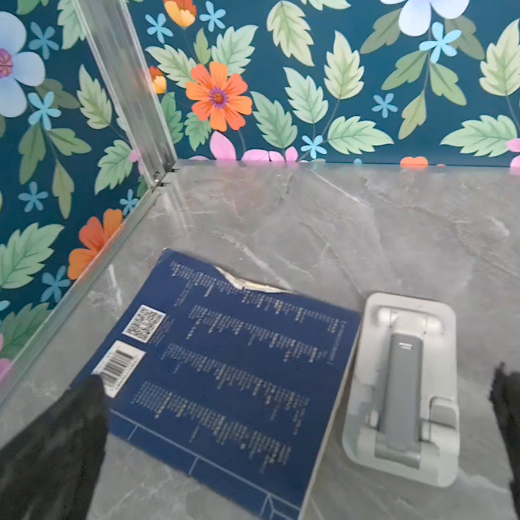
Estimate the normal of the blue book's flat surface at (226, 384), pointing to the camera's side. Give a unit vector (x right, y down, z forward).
x=-0.21, y=-0.66, z=-0.72
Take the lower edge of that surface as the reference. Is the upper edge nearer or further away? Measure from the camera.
further away
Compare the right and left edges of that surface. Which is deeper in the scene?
left
